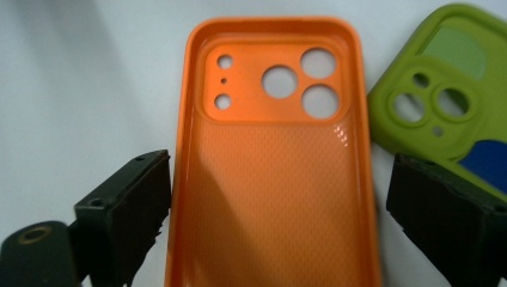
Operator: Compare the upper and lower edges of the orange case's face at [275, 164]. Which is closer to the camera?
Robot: The lower edge.
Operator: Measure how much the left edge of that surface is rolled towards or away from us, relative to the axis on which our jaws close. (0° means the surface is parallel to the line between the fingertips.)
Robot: Away from us by 3 degrees.
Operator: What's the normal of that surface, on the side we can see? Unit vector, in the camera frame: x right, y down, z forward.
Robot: (-0.05, -0.25, -0.97)
